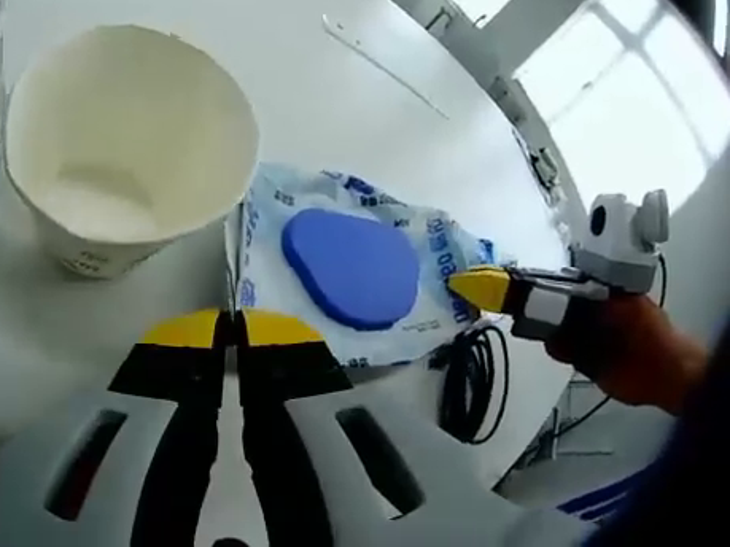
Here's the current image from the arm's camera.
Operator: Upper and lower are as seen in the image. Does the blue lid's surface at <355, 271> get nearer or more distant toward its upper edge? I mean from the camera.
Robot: more distant
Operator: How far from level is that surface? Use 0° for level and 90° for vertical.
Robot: 3 degrees
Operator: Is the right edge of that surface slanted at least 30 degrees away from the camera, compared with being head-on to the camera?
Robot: yes
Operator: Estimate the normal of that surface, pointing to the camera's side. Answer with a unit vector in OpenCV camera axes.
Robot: x=0.69, y=-0.31, z=-0.65
